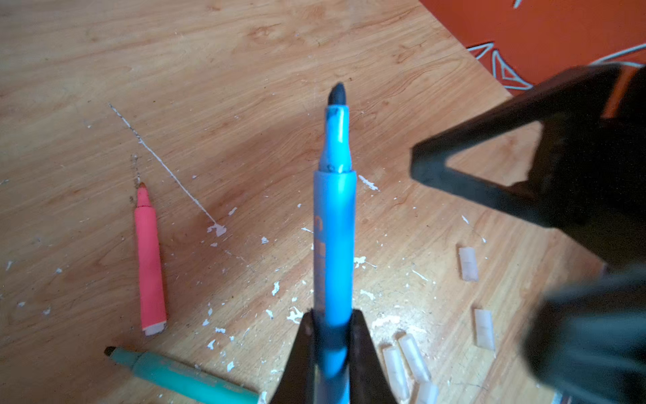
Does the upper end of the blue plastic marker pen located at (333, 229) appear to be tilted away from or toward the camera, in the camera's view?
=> toward
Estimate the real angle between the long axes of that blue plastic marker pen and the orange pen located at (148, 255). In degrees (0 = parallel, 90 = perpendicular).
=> 33°
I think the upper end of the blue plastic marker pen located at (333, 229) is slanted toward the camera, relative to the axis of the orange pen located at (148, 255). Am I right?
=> yep
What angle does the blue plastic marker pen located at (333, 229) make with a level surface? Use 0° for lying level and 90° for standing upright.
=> 31°
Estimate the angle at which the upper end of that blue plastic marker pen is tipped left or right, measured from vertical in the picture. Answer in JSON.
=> {"direction": "right", "degrees": 1}
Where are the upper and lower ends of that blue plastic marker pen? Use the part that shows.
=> (337, 82) and (330, 403)
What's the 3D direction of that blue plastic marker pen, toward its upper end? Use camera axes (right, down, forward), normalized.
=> (0.01, -0.98, -0.19)
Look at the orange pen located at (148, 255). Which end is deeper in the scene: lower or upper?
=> the upper end
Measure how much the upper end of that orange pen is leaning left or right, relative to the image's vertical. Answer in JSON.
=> {"direction": "left", "degrees": 4}
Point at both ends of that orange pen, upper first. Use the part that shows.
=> (142, 182) and (154, 334)
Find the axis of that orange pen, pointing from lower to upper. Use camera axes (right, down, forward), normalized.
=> (-0.31, -0.91, 0.28)
